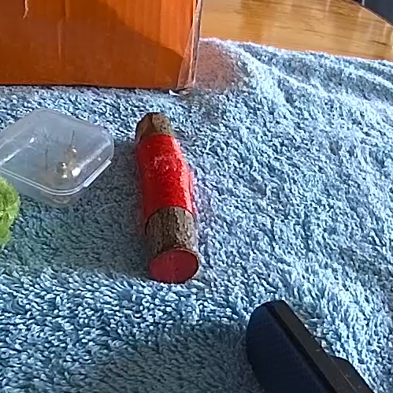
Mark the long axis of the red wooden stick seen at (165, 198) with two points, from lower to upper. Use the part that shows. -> (176, 283) and (152, 112)
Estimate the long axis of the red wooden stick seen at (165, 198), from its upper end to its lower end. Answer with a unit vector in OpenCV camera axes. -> [0.14, 0.67, -0.73]
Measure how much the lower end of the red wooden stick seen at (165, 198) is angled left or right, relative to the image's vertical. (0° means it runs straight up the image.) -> Right by 8 degrees.
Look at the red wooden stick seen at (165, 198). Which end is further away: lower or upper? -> Upper.
